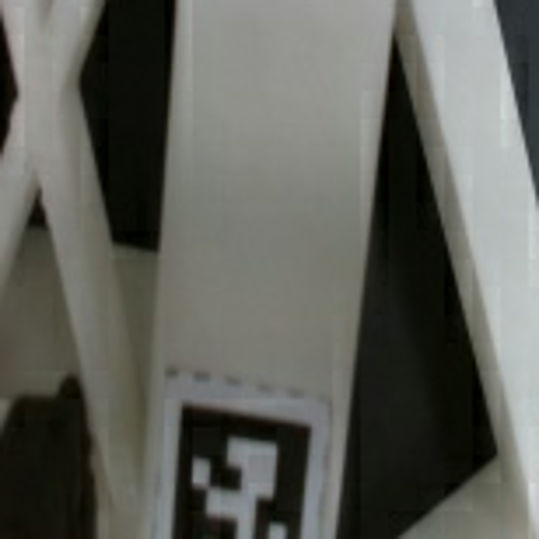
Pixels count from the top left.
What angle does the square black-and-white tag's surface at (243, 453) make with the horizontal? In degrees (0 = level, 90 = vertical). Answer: 1°.
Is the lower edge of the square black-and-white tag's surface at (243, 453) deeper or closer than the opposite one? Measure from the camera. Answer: Deeper.
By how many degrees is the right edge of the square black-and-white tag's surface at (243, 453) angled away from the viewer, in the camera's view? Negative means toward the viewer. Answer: 0
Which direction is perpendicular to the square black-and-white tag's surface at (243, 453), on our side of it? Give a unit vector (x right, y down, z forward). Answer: x=0.05, y=0.33, z=-0.94
